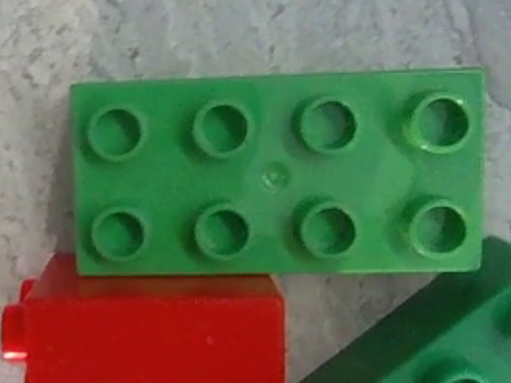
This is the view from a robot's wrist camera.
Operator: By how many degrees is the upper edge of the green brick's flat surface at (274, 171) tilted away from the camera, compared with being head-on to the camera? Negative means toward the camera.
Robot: -5
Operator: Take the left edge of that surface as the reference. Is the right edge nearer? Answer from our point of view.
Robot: No.
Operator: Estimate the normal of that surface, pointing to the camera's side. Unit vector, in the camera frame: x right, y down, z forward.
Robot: x=0.11, y=0.12, z=-0.99
